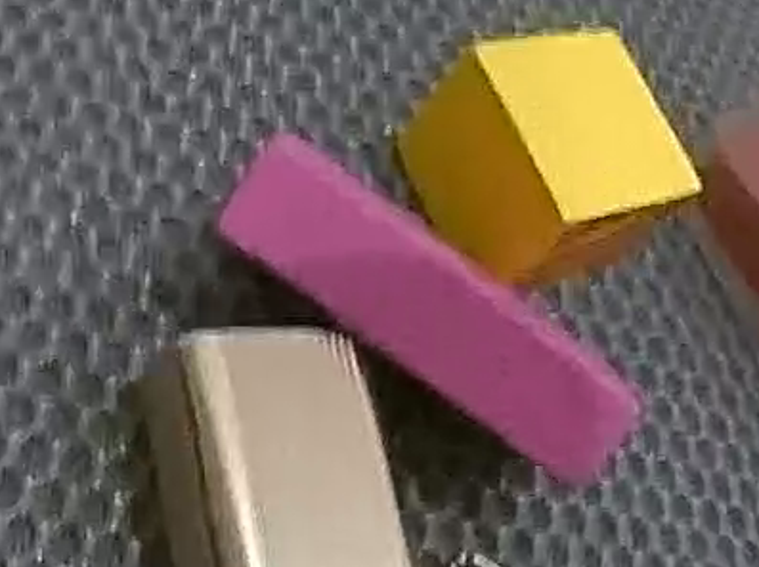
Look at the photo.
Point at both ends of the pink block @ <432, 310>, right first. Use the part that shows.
<610, 459> and <248, 166>

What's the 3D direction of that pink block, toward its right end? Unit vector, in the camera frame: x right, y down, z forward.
[0.79, 0.62, 0.06]

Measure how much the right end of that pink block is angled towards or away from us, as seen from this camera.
6° away.

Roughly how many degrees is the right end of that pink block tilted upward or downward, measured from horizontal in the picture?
39° down.

